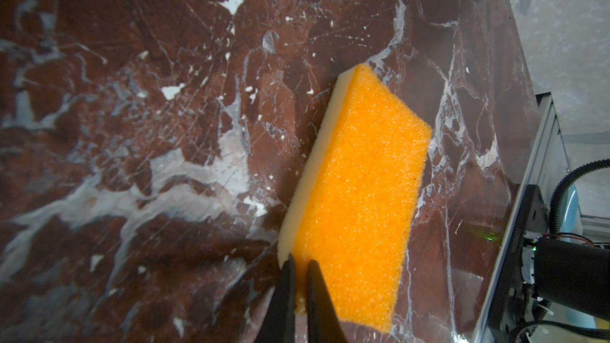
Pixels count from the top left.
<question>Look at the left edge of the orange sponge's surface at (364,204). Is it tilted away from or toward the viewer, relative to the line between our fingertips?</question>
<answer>Toward the viewer</answer>
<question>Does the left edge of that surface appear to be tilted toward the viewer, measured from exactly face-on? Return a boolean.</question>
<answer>True</answer>
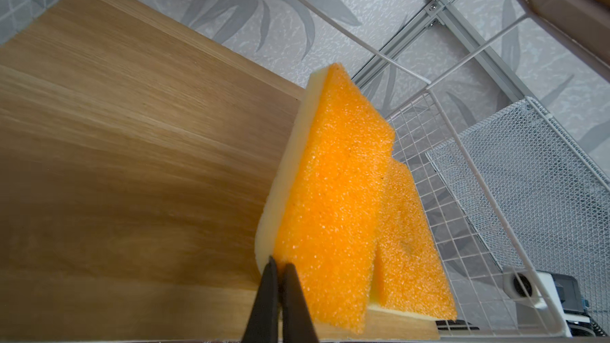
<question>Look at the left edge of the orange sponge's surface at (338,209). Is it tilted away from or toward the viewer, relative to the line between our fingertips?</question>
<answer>Toward the viewer</answer>
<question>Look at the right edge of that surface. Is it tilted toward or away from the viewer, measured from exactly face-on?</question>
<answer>Away from the viewer</answer>
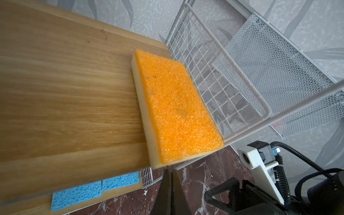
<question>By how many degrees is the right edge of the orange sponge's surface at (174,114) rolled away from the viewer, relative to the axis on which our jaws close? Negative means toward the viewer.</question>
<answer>26</answer>
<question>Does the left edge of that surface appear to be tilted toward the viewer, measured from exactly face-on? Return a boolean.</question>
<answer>True</answer>
